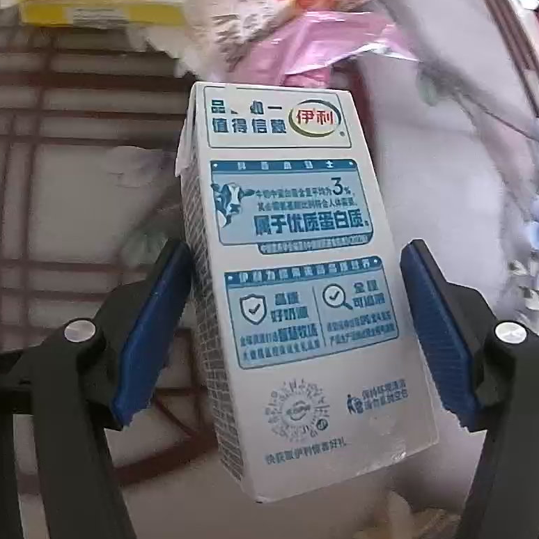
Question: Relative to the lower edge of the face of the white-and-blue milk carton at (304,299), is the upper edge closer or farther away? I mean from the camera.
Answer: Farther away.

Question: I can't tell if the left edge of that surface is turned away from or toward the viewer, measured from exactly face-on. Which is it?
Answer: Toward.

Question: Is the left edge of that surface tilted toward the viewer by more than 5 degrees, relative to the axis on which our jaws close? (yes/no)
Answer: Yes.

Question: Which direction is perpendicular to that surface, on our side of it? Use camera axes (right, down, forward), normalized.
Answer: (0.30, -0.22, -0.93)

